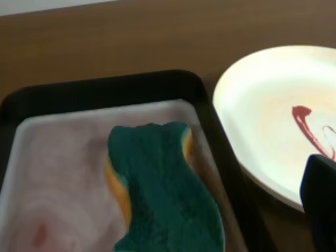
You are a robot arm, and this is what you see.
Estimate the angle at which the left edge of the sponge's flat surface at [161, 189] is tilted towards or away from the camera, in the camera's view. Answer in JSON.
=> {"direction": "away", "degrees": 3}
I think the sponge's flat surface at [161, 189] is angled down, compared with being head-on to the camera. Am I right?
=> no
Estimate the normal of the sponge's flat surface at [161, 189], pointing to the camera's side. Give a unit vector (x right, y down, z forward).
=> (-0.03, -0.71, -0.70)
